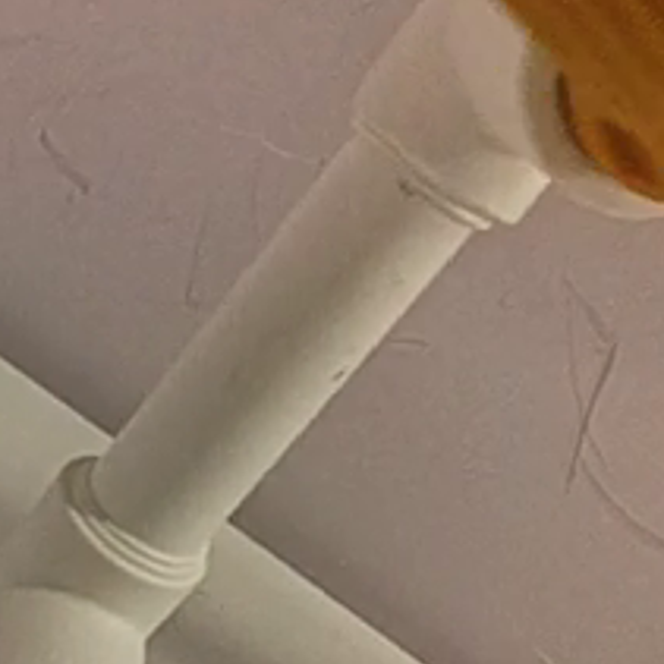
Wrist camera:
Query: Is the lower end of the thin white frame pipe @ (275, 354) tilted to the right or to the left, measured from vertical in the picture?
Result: Left.
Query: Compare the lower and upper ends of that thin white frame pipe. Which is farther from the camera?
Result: Lower.
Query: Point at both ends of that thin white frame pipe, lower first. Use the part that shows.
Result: (132, 537) and (418, 170)
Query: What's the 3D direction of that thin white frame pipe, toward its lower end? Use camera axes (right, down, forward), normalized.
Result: (-0.60, 0.76, 0.26)
